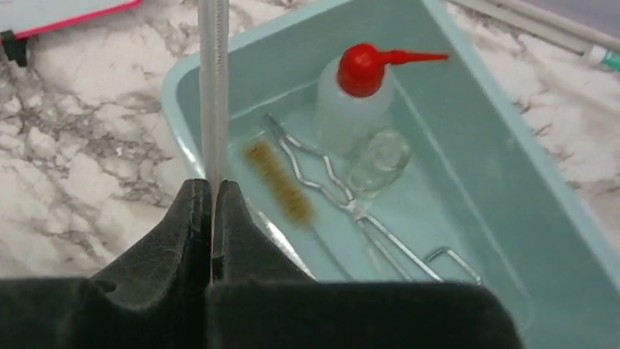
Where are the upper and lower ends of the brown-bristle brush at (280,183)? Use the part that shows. (252,142) and (309,224)
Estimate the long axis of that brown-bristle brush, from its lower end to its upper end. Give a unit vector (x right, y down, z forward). [-0.58, -0.81, 0.13]
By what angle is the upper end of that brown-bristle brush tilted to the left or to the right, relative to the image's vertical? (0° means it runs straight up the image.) left by 35 degrees
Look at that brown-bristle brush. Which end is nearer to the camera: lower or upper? lower
